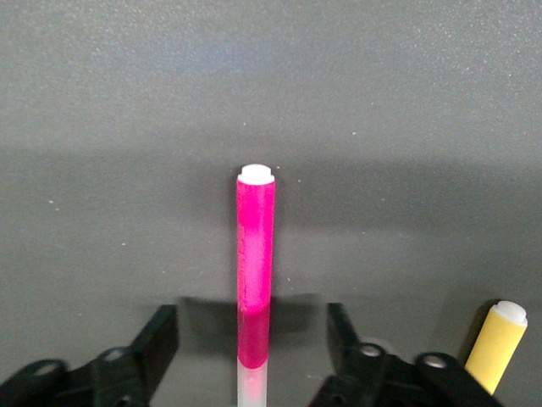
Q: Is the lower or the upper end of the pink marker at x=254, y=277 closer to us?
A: the upper end
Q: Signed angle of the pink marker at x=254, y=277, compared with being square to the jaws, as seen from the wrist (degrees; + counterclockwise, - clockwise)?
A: -4
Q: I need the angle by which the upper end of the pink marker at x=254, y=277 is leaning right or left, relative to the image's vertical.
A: right by 1 deg
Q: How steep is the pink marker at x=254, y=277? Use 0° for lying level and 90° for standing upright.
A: 4 deg
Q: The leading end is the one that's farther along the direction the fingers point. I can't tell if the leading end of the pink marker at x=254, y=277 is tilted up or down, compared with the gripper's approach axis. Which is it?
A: down
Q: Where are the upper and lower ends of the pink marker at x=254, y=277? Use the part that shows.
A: x=257, y=164 and x=251, y=406
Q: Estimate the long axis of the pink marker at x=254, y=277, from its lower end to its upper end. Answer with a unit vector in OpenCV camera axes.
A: (0.04, -0.94, -0.35)
